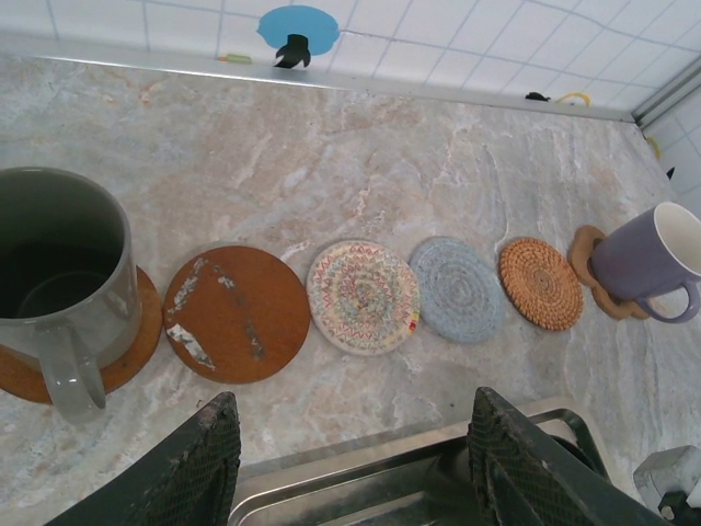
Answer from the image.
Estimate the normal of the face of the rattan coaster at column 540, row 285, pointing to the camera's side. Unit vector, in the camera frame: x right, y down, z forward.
[0.35, -0.43, -0.83]
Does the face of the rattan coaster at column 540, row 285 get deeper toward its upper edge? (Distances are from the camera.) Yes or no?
yes
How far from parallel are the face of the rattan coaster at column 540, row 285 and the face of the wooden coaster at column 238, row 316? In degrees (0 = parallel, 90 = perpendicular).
0 degrees
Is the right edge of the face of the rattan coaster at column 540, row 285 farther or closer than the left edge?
farther
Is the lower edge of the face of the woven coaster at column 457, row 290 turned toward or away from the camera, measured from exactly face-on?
toward
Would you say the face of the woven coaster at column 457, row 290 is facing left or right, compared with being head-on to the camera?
right
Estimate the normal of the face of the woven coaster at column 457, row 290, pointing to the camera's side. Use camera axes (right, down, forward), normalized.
[0.33, -0.44, -0.84]
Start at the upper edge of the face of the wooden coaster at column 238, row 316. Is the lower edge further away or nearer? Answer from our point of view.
nearer
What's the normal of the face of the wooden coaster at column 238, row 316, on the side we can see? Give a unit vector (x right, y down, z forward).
[0.34, -0.43, -0.83]
